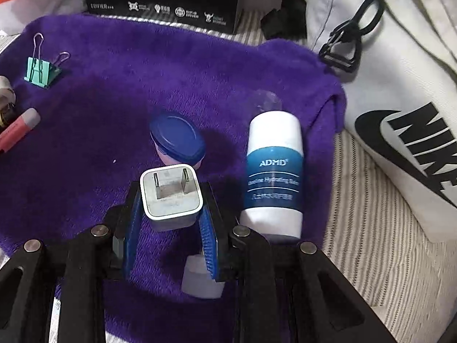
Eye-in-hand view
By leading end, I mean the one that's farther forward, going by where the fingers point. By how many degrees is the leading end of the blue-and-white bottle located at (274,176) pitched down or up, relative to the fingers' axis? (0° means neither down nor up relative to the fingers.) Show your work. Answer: Ends: upper (277,110); lower (264,241)
Axis, lower to upper (right, down, forward): [0.17, -0.91, 0.39]
Fingers: [-0.24, -0.42, 0.88]
Result: 45 degrees up.
